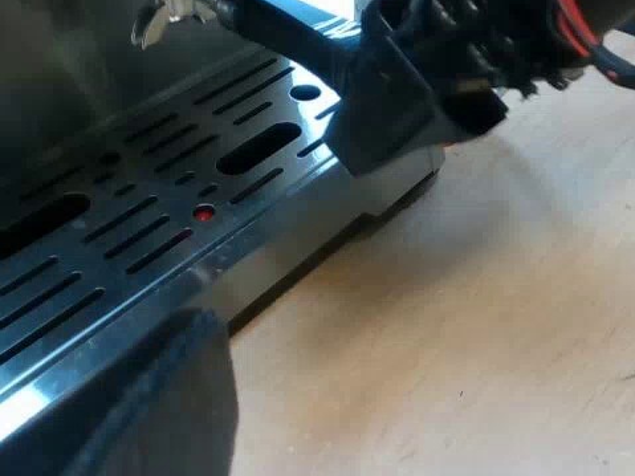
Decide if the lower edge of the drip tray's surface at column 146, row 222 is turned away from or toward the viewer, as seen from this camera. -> Toward
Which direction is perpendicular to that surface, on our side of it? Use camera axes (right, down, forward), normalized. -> (-0.01, -0.72, -0.69)
